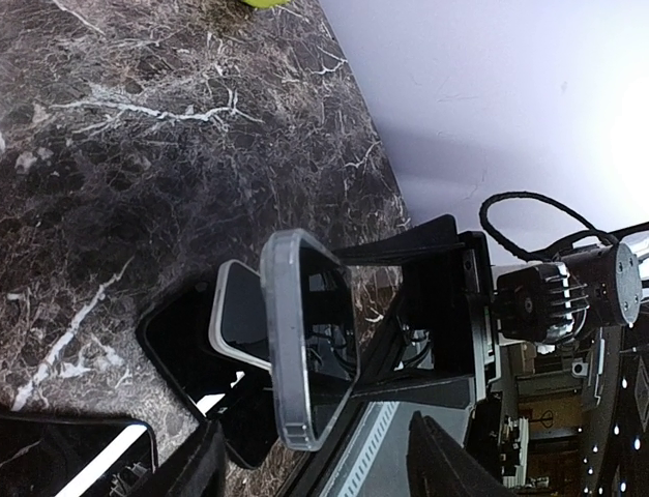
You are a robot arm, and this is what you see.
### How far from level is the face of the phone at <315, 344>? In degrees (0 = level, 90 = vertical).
24 deg.

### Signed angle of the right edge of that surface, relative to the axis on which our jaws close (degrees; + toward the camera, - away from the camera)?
-77

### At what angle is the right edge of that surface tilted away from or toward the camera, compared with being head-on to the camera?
77 deg away from the camera.

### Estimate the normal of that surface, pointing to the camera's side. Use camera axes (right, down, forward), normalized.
x=0.98, y=-0.11, z=-0.17

